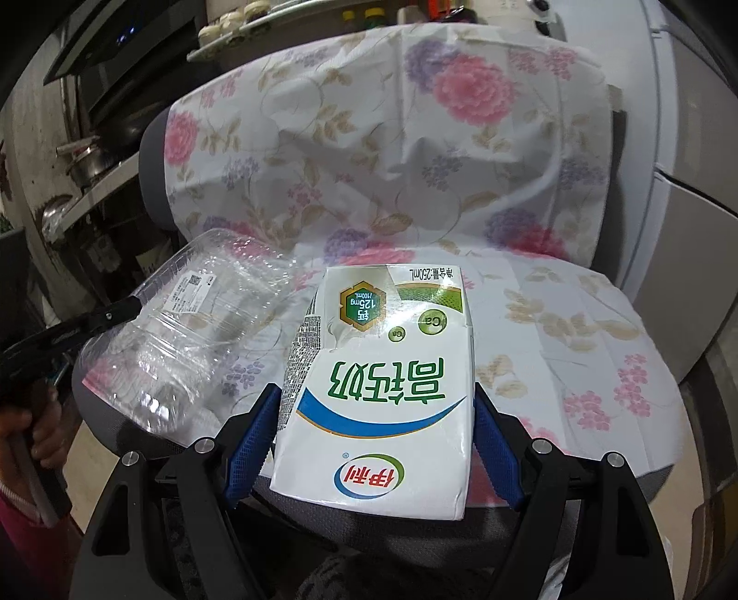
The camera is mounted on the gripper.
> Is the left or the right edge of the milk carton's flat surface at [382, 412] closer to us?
right
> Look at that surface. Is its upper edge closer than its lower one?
no
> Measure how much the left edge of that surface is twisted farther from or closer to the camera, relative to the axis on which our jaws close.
10 degrees farther
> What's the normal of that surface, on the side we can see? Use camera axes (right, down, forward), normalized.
(-0.17, -0.67, -0.72)
